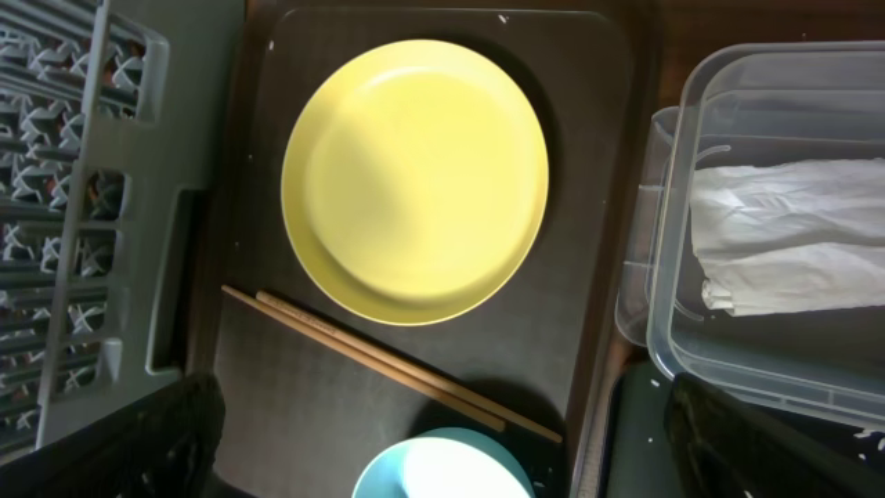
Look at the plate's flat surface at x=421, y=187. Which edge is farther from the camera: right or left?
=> the left edge
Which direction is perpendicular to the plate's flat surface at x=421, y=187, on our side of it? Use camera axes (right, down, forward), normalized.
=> x=-0.31, y=0.00, z=-0.95
